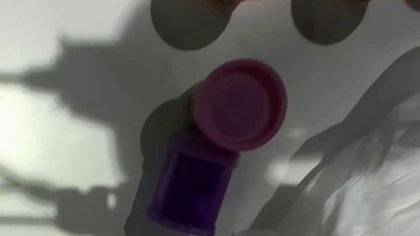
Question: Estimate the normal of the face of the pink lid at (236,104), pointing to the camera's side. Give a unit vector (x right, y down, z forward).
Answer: x=0.30, y=0.02, z=-0.95

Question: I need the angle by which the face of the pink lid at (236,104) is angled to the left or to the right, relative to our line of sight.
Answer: 20 degrees right.

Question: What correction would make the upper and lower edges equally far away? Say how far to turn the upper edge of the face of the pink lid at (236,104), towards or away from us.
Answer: 0 degrees.

